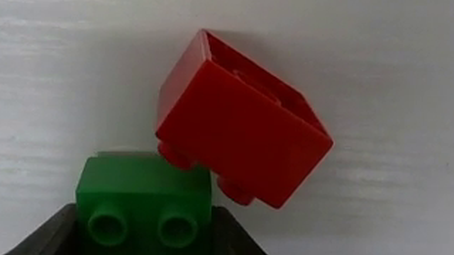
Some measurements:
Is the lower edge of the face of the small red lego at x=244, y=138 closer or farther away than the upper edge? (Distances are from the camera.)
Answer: farther away
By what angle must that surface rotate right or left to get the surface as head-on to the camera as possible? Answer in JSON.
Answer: {"turn": "left", "degrees": 5}
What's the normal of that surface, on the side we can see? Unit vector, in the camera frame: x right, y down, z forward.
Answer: (0.05, 0.37, -0.93)
